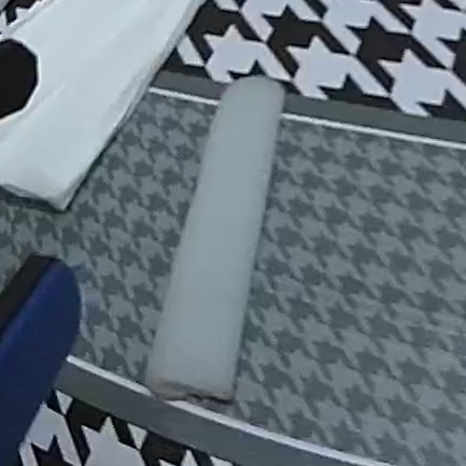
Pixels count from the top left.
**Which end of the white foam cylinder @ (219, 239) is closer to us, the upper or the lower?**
The lower end.

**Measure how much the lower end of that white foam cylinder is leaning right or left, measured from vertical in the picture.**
12° left.

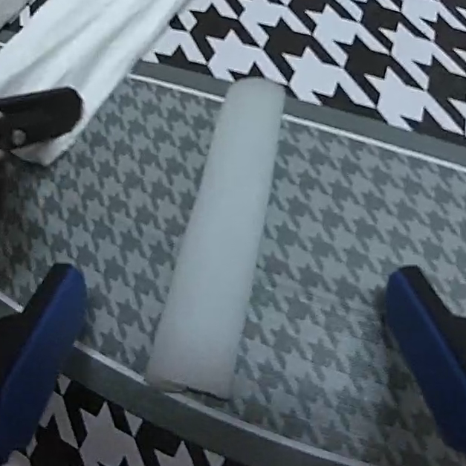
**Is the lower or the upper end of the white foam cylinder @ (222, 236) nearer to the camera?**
The lower end.

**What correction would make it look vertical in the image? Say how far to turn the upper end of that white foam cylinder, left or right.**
Turn it 13° left.

